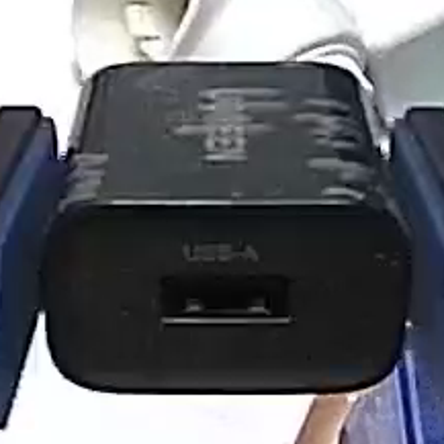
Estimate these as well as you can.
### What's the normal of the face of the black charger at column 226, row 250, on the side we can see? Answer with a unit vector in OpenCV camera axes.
(0.00, 0.39, -0.92)

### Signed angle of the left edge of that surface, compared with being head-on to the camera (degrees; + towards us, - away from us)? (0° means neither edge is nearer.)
0

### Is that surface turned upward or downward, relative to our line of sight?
down

